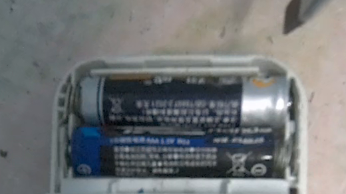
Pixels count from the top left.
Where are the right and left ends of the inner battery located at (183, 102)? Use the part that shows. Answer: (290, 102) and (79, 102)
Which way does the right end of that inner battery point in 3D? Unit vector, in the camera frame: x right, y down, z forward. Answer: [1.00, 0.00, -0.05]
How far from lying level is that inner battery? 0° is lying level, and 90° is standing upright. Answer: 4 deg
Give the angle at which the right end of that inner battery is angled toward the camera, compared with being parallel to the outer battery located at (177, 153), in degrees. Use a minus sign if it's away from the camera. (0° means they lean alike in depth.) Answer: 0
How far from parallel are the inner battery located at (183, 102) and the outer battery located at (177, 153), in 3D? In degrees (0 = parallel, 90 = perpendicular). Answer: 0 deg
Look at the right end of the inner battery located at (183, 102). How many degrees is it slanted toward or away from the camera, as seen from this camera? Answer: 1 deg toward
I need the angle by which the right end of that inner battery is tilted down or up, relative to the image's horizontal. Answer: 0 deg
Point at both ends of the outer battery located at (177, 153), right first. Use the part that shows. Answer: (286, 155) and (70, 152)
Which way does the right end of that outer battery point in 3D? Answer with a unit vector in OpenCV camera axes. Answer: [1.00, 0.01, -0.05]
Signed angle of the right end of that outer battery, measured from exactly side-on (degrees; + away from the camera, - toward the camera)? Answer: -2
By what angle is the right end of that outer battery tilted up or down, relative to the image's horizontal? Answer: 1 deg down
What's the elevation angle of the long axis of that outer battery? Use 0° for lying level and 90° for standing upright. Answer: 4 deg
